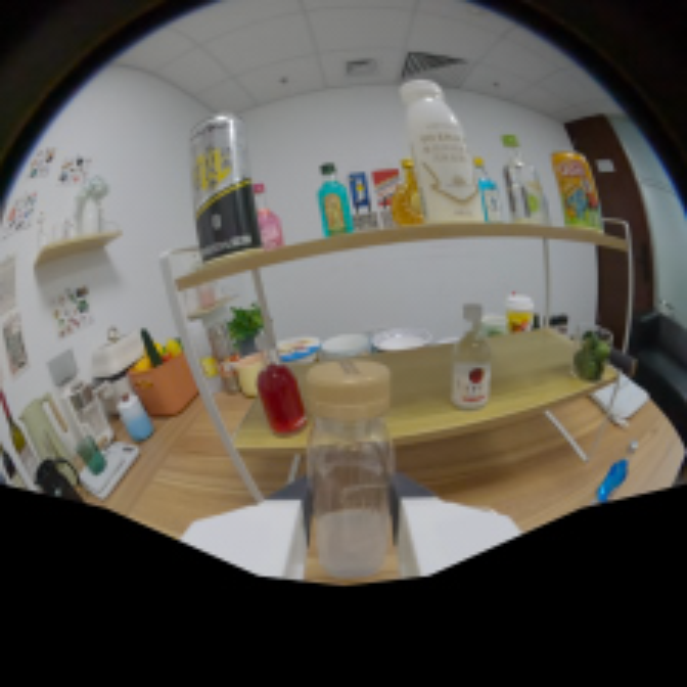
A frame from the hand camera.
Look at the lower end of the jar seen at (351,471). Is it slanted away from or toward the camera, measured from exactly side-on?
Away.
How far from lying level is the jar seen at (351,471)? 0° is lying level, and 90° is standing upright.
76°.
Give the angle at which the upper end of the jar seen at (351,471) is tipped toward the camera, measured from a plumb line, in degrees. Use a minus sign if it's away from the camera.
-11
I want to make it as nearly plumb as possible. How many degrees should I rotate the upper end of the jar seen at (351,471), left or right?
Turn it left by 9°.
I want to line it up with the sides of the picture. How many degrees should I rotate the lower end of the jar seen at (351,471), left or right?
Turn it left by 2°.
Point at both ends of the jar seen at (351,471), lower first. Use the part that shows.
(354,577) and (346,360)
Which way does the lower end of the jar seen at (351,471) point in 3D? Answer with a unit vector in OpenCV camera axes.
x=0.04, y=0.99, z=0.14
